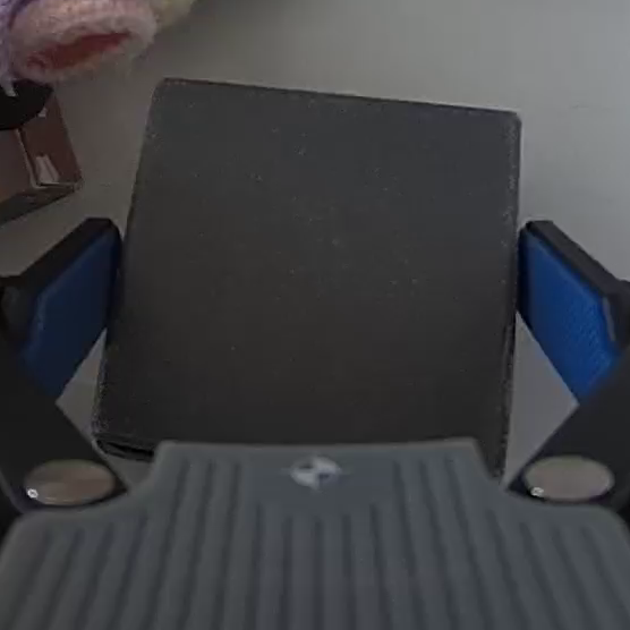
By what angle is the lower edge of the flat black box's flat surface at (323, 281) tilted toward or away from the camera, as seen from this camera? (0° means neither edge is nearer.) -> toward by 13°
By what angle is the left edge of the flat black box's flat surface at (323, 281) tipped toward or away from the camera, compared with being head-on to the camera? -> 0°
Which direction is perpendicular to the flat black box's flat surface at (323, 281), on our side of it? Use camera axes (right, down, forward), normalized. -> (-0.02, -0.19, -0.98)
